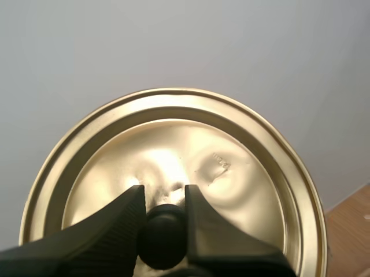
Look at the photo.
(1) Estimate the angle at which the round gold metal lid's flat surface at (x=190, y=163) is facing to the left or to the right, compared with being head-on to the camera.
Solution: to the left by 3 degrees
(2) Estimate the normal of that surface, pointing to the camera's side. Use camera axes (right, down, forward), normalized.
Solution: [-0.08, -0.12, -0.99]
